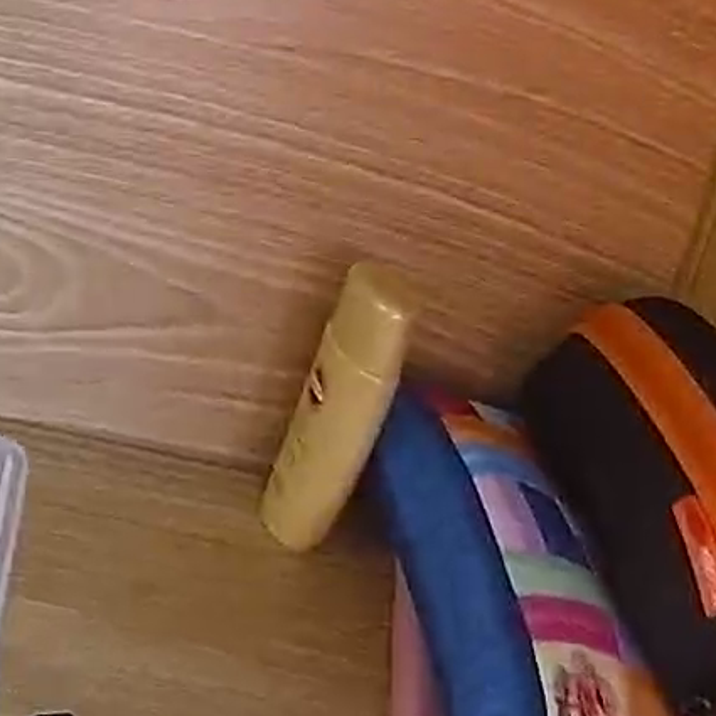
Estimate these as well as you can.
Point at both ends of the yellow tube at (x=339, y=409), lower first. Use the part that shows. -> (x=284, y=547) and (x=387, y=267)
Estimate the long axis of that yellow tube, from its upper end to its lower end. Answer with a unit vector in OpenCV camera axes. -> (-0.34, 0.87, 0.37)
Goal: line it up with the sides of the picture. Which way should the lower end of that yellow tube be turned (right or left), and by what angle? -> turn it 20 deg right
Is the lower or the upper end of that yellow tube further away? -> lower
